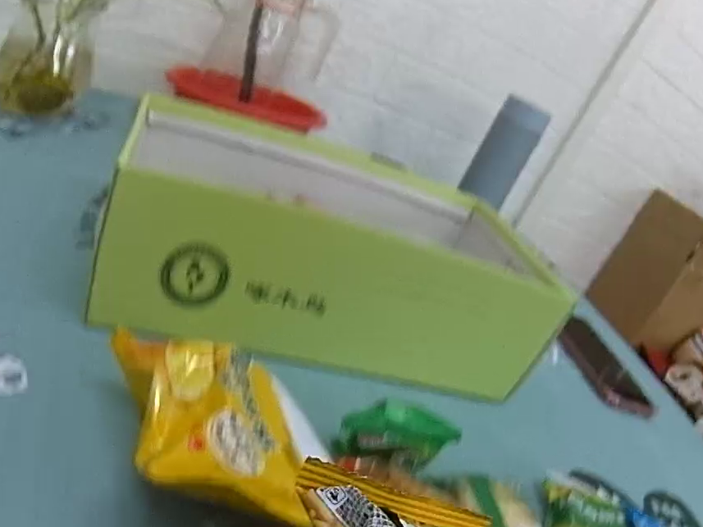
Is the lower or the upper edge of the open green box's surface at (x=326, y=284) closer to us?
Upper.

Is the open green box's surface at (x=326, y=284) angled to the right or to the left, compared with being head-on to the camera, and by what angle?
13° right.

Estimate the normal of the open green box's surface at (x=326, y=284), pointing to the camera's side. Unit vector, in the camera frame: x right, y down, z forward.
(0.22, 0.48, -0.85)

